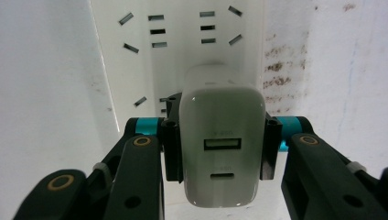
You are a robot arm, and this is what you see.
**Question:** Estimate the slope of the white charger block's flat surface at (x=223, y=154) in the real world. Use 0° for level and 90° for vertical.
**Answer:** 4°

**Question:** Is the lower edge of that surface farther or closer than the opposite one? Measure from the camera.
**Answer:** Farther

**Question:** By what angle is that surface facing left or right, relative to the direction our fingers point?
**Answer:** 2° right

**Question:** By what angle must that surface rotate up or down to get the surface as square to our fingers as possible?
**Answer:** Turn it 3° up

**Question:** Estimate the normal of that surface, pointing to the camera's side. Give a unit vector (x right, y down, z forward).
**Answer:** x=0.05, y=0.35, z=-0.94

